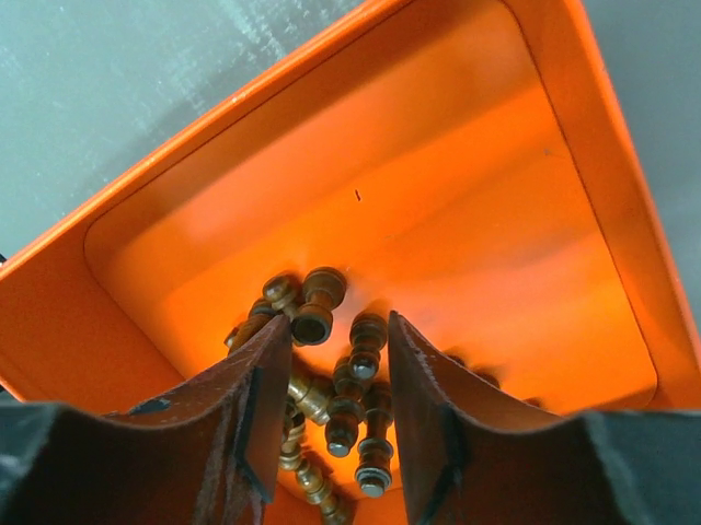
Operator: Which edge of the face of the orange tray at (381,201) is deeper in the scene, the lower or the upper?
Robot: the lower edge
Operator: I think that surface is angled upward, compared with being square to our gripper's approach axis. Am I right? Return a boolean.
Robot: true
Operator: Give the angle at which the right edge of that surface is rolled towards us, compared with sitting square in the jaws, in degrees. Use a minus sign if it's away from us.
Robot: 7
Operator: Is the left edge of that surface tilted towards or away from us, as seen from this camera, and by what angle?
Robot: away from us by 3 degrees
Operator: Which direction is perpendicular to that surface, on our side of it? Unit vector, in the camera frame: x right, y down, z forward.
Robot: [-0.11, 0.43, -0.89]
